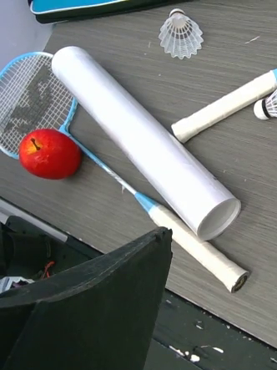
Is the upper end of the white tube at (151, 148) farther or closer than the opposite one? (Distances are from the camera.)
Farther.
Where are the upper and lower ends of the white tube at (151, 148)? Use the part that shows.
(59, 50) and (226, 227)
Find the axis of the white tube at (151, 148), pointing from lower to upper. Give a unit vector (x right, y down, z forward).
(-0.49, -0.61, 0.62)
